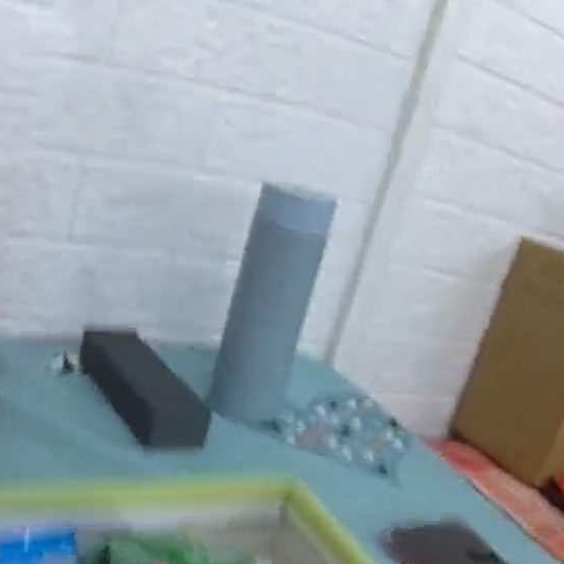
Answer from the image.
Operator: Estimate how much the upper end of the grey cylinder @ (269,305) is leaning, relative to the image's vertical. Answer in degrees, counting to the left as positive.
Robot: -13
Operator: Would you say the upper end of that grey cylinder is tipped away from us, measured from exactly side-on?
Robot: Nope
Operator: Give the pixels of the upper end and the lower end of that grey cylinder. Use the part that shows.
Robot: (296,188) and (243,422)
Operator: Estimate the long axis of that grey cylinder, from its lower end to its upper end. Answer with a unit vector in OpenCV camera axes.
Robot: (0.22, -0.95, -0.23)
